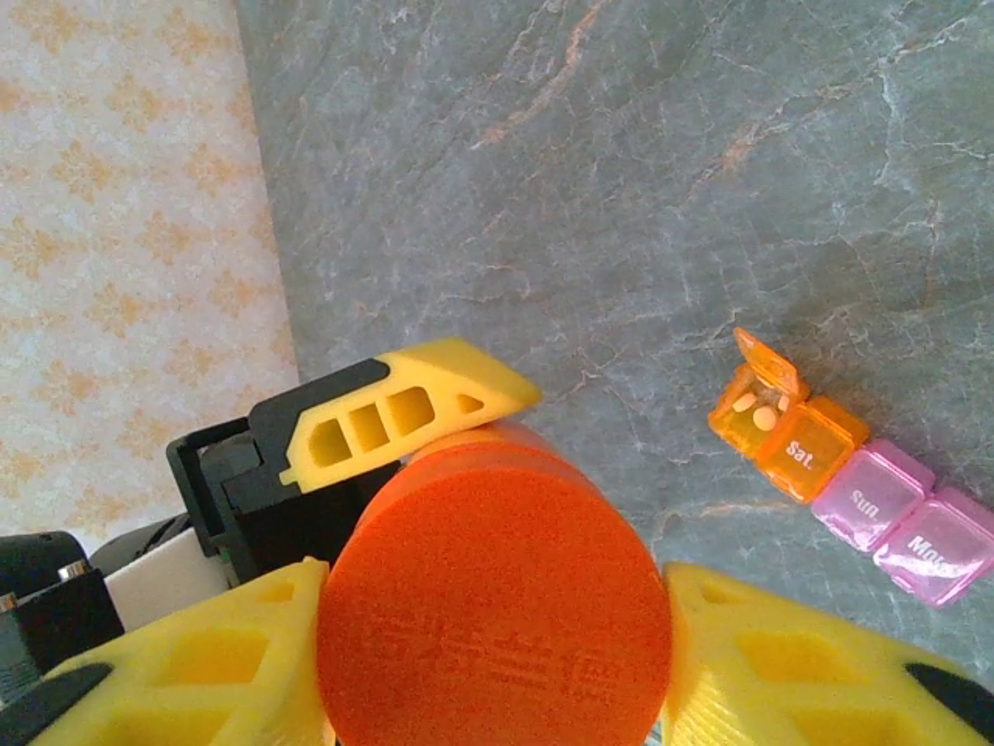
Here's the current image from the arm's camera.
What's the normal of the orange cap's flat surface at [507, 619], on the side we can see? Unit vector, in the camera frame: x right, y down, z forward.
[0.04, -0.01, -1.00]
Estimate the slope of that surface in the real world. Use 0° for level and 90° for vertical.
53 deg
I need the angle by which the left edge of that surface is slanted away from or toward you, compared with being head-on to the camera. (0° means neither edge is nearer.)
toward by 3 deg
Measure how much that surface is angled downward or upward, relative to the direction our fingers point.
up by 27 deg
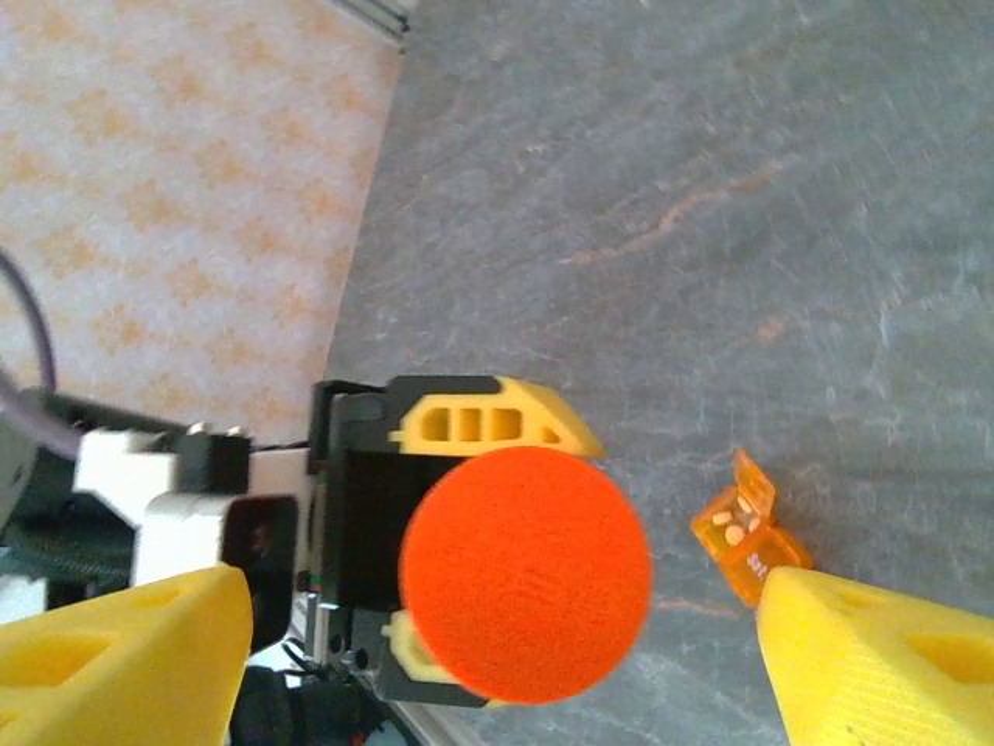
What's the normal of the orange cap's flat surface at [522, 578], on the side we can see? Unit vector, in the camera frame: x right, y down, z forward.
[-0.02, -0.16, -0.99]
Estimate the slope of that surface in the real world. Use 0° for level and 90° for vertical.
45 deg
